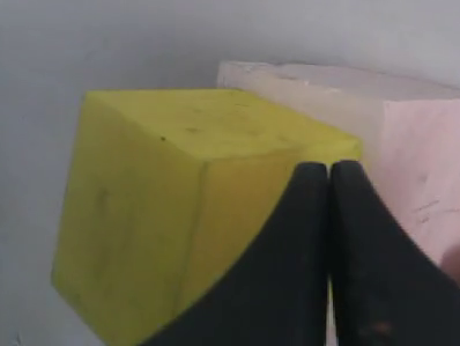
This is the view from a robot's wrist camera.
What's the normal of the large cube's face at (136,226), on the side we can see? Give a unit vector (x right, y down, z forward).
x=-0.77, y=0.07, z=-0.63
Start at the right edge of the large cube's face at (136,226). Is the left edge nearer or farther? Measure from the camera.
farther
